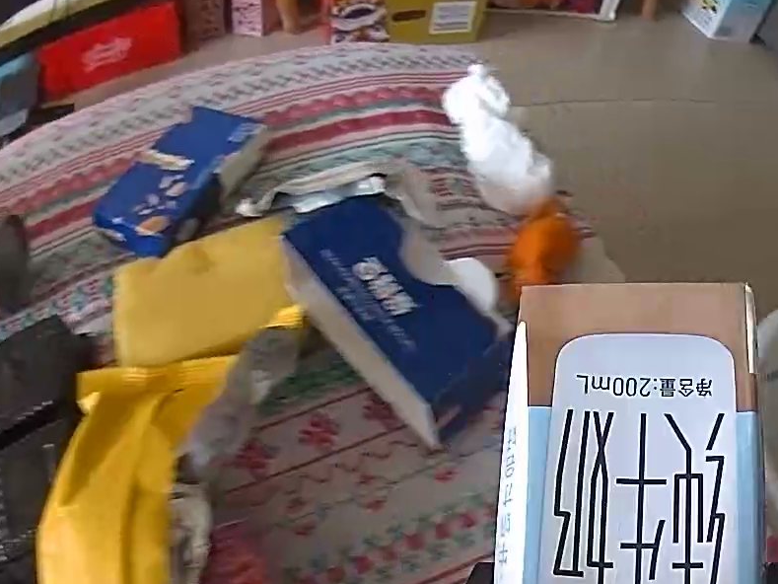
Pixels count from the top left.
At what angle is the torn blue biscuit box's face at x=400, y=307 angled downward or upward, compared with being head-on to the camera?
32° up
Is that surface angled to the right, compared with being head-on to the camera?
yes
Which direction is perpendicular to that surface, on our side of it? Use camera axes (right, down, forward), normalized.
[0.29, -0.52, -0.80]
